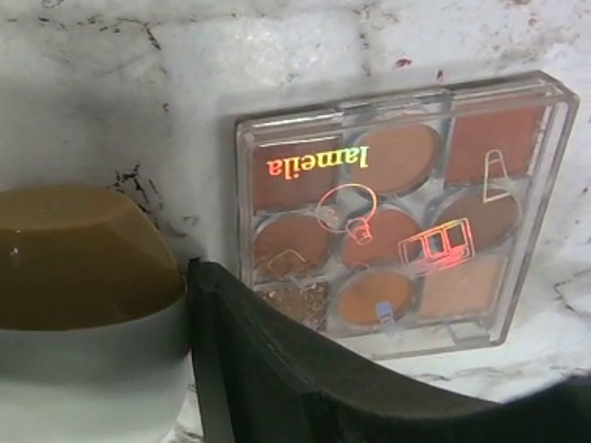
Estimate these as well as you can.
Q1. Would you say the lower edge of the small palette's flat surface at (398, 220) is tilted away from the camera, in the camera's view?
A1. Yes

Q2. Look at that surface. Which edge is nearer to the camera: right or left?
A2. The left edge

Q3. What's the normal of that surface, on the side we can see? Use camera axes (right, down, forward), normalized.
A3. [0.21, 0.56, -0.80]

